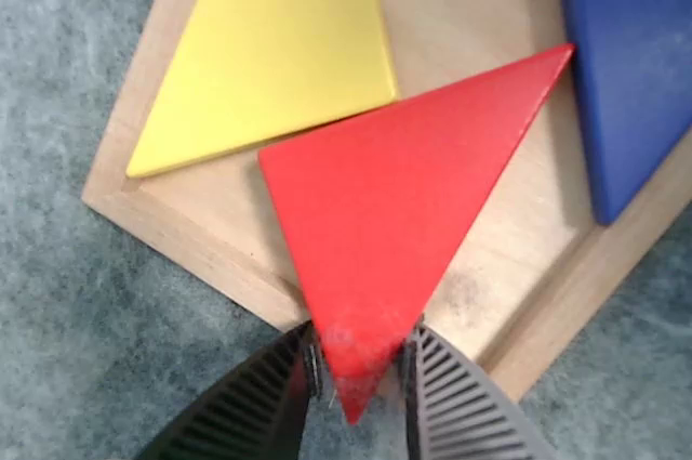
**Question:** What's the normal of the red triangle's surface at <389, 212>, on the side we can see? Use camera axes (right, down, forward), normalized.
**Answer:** (-0.19, 0.15, -0.97)

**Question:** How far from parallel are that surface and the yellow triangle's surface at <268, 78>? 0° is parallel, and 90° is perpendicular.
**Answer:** 1°.

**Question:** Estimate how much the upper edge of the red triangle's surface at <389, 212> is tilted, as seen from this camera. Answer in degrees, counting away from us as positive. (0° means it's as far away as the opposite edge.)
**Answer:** -7

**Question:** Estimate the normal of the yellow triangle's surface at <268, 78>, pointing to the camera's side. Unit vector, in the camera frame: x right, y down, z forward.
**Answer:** (-0.18, 0.17, -0.97)

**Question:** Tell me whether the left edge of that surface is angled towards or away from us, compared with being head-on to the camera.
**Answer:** Away.

